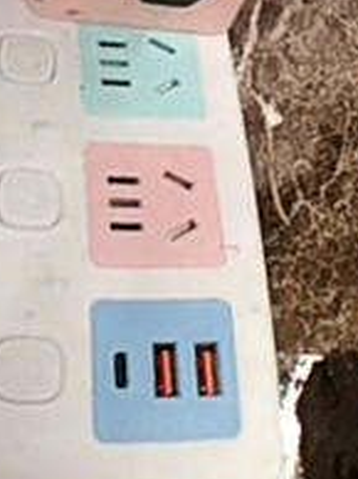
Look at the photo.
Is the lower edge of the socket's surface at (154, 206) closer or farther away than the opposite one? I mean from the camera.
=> closer
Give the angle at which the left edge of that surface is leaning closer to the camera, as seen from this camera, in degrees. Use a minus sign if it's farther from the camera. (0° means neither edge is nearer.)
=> 16
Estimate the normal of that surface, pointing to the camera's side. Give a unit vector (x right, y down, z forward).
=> (0.27, -0.39, -0.88)
